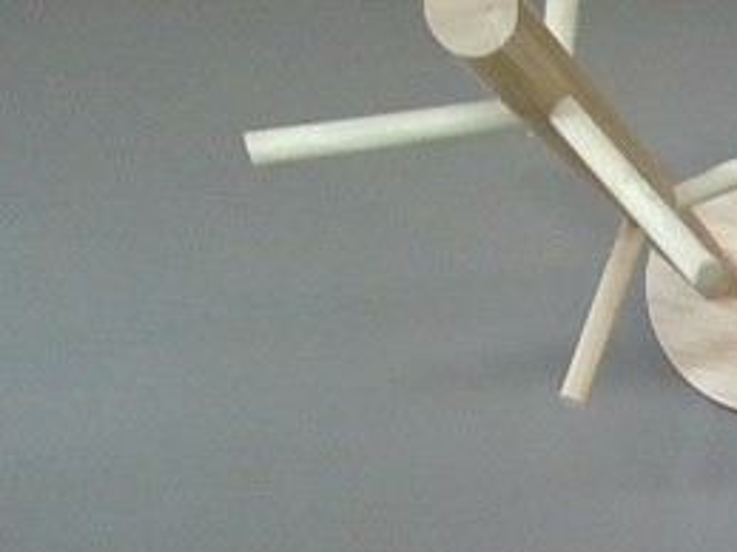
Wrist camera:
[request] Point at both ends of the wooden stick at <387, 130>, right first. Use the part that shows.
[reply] <517, 112> and <247, 149>
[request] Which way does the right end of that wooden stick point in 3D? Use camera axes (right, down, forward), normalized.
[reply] [0.97, -0.25, -0.07]
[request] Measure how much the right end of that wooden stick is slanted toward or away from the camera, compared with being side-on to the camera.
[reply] 1 degree toward the camera
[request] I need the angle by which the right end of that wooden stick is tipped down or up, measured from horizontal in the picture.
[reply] 8 degrees up
